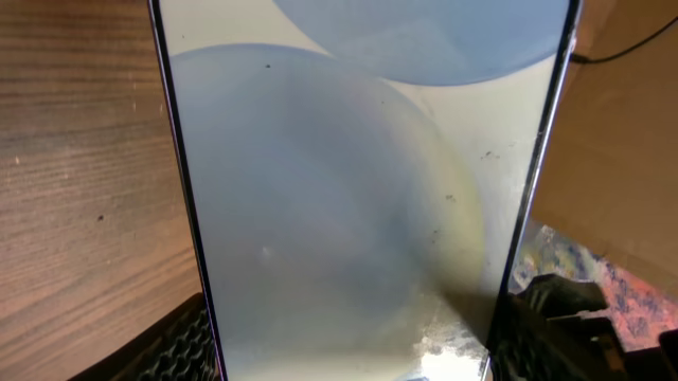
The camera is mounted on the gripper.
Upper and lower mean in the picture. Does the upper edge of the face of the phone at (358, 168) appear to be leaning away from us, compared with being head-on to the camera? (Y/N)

N

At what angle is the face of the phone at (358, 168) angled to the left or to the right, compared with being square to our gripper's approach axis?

to the left by 1°

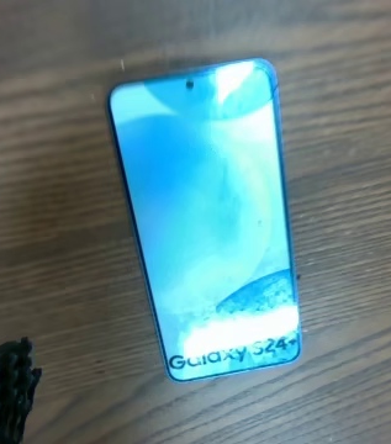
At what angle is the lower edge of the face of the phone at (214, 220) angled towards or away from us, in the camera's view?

away from us by 16°

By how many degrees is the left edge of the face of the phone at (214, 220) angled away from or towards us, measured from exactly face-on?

towards us by 5°

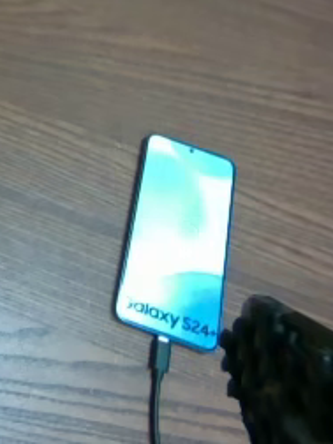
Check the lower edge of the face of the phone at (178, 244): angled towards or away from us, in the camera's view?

towards us

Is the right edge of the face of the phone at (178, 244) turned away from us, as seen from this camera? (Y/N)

Y

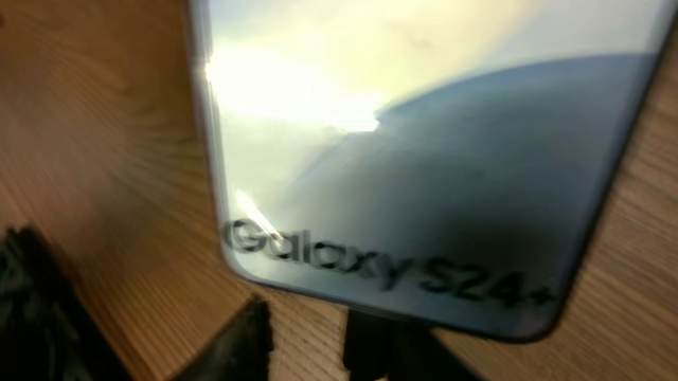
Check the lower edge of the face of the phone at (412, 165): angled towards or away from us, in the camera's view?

away from us

